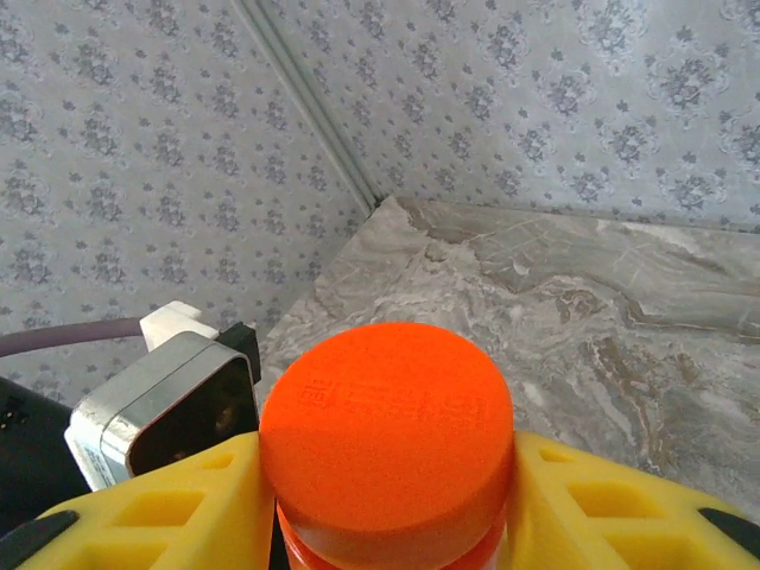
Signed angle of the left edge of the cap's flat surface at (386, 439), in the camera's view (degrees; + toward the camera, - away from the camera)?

-5

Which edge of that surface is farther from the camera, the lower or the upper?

upper

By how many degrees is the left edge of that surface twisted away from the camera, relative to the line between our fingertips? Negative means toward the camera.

4

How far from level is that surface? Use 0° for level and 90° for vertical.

22°

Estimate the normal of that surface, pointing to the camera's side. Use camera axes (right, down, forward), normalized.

x=-0.09, y=-0.75, z=-0.65

